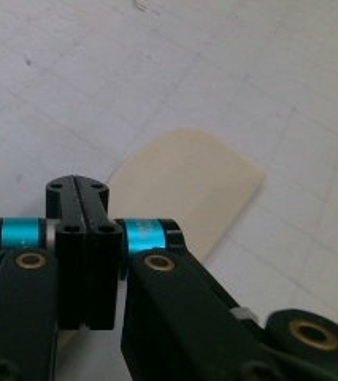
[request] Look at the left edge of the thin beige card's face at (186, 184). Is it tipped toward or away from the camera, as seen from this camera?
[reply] toward the camera
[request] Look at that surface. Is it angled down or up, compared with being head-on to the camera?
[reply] up
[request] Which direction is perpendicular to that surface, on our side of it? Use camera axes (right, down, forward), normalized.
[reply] [0.40, -0.48, -0.78]
